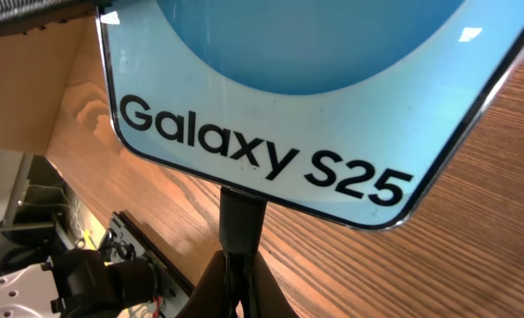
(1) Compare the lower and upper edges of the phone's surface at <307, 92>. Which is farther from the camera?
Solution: Lower.
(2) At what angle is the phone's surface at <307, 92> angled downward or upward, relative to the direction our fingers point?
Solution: 5 degrees down.
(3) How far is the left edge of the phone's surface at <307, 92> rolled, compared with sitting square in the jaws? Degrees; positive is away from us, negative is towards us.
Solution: 18
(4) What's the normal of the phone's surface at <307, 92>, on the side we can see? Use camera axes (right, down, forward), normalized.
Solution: (-0.24, 0.47, -0.85)
